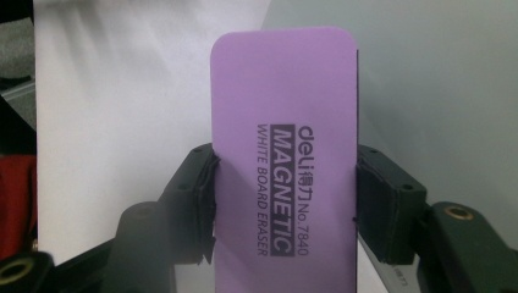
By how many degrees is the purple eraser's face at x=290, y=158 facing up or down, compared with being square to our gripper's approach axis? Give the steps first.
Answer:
Normal (right, down, forward): x=-0.10, y=0.05, z=-0.99
Fingers: x=-0.01, y=-0.31, z=0.95
Result: Up by 15 degrees.
